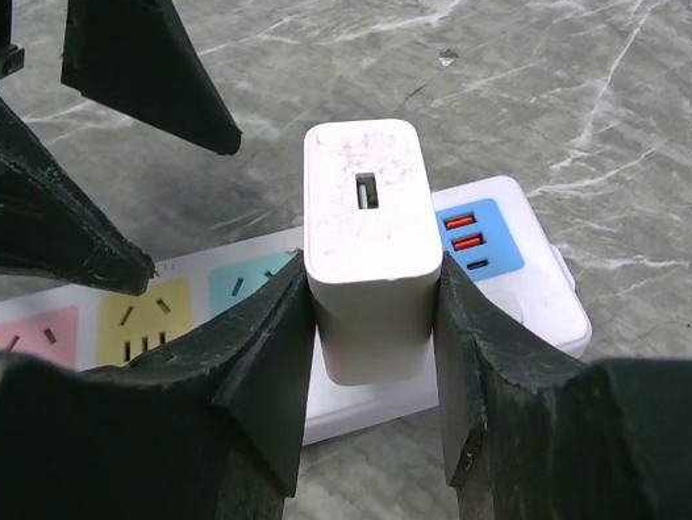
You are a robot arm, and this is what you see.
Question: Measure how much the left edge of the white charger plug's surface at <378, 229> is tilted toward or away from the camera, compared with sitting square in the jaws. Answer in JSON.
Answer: {"direction": "toward", "degrees": 1}

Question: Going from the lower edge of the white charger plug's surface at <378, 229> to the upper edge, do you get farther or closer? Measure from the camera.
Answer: farther

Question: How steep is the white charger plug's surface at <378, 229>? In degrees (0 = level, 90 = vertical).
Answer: 8°

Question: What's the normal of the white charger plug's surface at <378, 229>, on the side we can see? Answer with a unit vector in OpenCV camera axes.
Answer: x=-0.06, y=-0.57, z=-0.82

